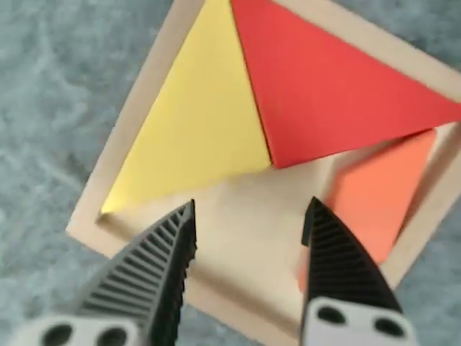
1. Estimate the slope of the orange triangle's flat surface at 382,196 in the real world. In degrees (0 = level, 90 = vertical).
3 deg.
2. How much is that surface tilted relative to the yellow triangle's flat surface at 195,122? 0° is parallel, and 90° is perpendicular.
1 deg.
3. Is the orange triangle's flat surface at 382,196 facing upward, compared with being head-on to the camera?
No.
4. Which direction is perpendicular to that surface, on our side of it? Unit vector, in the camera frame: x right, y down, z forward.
x=-0.07, y=0.22, z=-0.97
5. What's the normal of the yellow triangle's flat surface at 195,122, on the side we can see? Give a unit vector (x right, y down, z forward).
x=-0.05, y=0.23, z=-0.97
